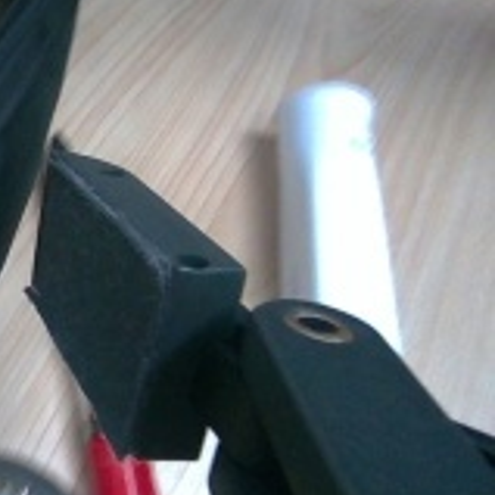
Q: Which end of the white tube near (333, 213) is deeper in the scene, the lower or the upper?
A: upper
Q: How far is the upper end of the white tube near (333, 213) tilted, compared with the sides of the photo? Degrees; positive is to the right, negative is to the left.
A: -7
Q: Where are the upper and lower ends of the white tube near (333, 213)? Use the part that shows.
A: (317, 85) and (350, 346)
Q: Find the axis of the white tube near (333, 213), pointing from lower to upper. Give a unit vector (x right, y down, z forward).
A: x=-0.01, y=-0.84, z=0.54
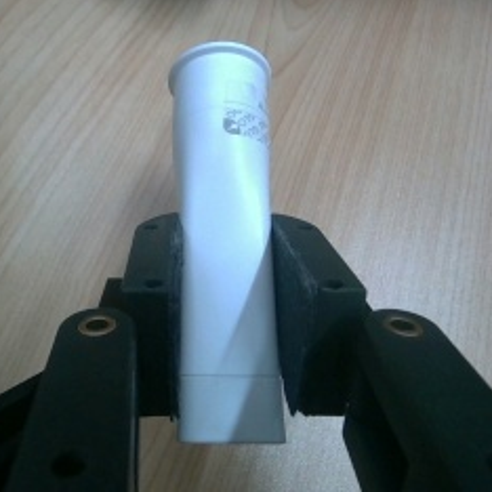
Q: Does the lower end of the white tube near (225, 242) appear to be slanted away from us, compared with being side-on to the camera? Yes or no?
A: no
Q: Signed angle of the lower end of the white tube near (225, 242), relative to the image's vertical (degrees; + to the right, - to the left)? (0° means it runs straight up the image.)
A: 3
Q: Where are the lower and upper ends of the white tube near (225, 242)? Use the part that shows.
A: (234, 443) and (216, 42)
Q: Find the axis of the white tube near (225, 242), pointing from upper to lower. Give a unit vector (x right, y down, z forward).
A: x=0.05, y=0.95, z=-0.30
